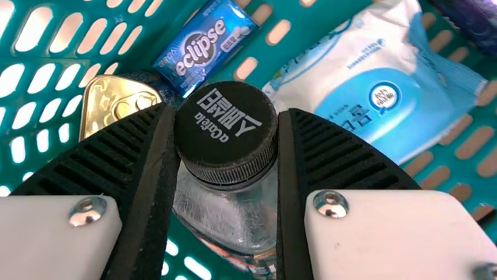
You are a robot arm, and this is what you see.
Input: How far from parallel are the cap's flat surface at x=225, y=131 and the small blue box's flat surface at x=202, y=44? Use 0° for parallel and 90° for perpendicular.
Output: 51 degrees
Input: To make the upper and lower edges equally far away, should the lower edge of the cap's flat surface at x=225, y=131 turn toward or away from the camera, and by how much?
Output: Turn it away from the camera by 31 degrees
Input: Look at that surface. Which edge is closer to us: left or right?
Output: The right edge
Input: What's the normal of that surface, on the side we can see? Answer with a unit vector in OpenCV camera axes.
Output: x=-0.15, y=-0.48, z=-0.86
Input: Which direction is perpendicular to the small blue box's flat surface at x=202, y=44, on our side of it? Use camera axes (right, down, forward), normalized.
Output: x=-0.12, y=0.37, z=-0.92
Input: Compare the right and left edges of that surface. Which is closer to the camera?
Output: The right edge
